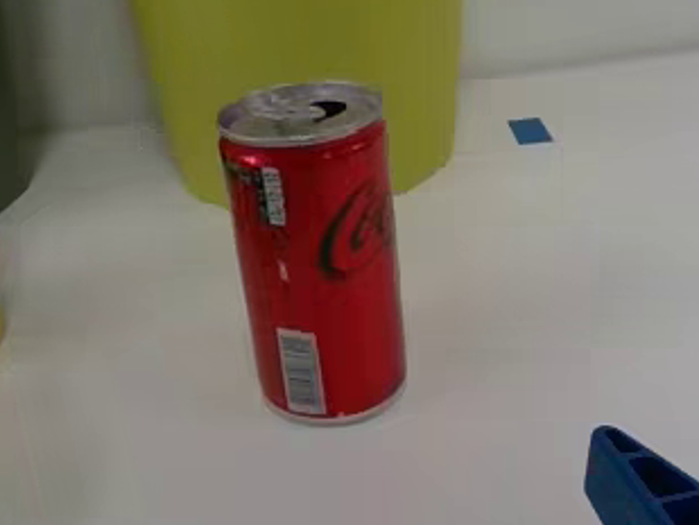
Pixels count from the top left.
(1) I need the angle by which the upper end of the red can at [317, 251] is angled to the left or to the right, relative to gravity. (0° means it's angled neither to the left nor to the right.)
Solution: 0°.
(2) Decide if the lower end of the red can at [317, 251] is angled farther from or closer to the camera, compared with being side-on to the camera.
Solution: Farther.
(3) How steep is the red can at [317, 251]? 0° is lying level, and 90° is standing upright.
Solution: 90°.
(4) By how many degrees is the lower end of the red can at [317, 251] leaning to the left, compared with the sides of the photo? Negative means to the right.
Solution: -7
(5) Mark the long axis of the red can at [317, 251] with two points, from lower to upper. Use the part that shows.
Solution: [338, 420] and [296, 85]
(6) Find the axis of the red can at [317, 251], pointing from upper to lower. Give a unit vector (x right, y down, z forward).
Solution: [0.09, 0.87, 0.49]
